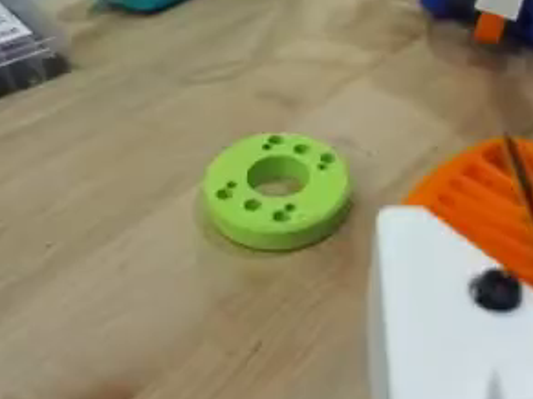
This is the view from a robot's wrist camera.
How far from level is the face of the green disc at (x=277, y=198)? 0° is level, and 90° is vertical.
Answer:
1°
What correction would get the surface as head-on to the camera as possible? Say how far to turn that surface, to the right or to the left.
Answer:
turn it to the right by 3°
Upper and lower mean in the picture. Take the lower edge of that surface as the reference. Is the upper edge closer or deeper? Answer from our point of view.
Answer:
deeper
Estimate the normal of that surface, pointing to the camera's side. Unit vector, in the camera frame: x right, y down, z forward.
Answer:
[-0.05, -0.71, -0.70]
